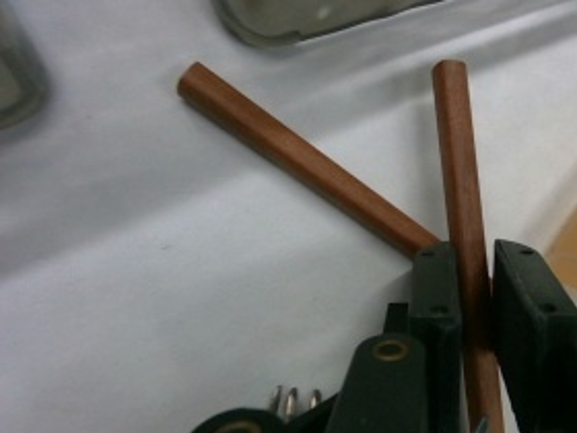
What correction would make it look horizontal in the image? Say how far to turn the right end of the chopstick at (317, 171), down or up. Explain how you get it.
Ends: right (430, 250); left (182, 76)
Result: turn it up by 35°
